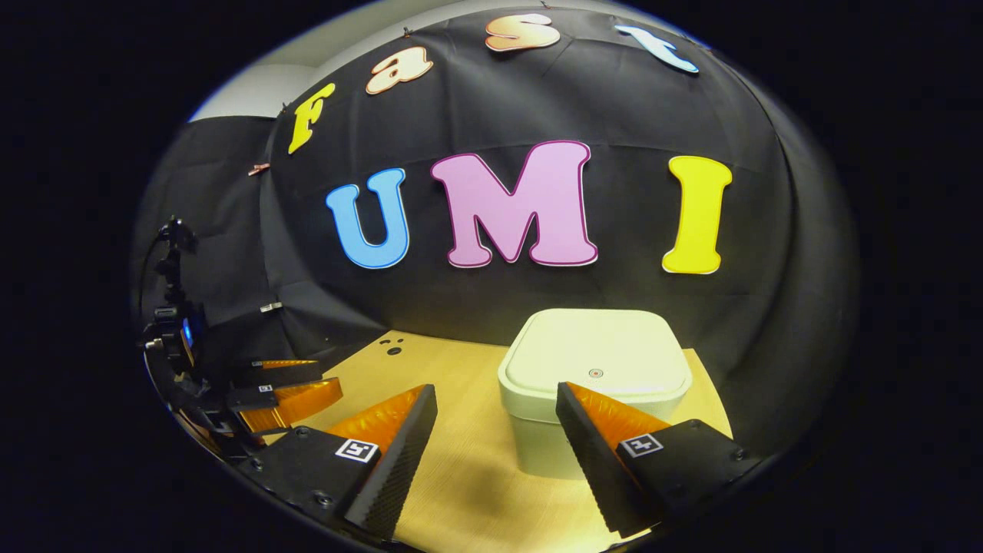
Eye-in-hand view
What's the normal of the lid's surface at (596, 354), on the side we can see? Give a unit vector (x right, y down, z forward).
(-0.13, -0.95, -0.28)
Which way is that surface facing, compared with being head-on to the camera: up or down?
Up
